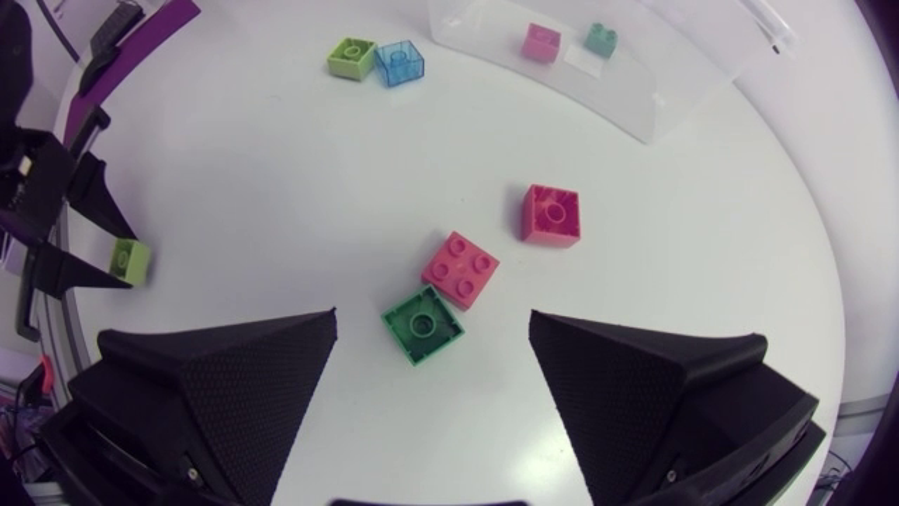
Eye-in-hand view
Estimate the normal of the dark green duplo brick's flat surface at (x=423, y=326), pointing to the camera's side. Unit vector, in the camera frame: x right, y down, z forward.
x=0.04, y=-0.30, z=-0.95
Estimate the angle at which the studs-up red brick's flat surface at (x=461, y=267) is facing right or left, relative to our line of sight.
right by 7 deg
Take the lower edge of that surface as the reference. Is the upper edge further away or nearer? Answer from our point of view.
further away
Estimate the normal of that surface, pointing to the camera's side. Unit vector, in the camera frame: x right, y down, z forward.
x=0.09, y=-0.26, z=-0.96
